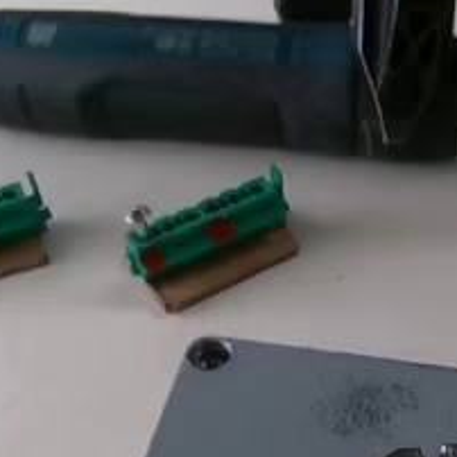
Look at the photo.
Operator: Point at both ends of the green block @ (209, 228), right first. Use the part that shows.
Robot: (289, 192) and (129, 264)
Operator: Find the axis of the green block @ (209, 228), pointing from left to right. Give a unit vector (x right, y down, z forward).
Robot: x=0.86, y=-0.39, z=0.33
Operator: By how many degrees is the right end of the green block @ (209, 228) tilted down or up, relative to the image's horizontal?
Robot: 24 degrees up
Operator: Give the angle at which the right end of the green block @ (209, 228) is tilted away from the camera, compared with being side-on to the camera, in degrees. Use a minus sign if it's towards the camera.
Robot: 18
